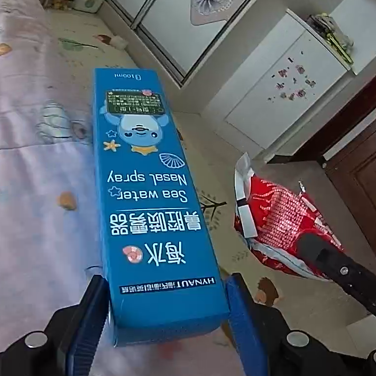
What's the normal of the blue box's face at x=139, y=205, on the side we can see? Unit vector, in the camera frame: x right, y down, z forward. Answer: (0.22, -0.62, -0.75)
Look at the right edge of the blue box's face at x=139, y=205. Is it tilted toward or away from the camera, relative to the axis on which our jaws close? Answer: Away from the camera
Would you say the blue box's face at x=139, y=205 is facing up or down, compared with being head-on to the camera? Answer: Up
